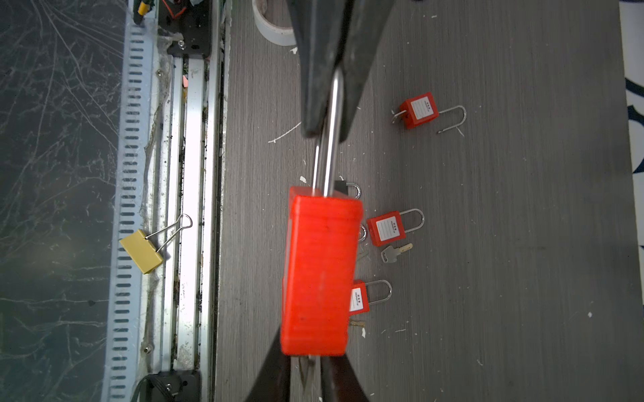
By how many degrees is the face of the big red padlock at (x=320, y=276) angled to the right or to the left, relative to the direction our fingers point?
5 degrees to the right.
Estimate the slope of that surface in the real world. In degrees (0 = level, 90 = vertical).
12 degrees.
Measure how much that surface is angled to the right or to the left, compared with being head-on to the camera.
9 degrees to the right.
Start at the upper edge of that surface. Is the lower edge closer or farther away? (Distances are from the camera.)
Farther away.
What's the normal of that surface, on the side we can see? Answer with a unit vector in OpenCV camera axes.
[0.16, 0.13, -0.98]
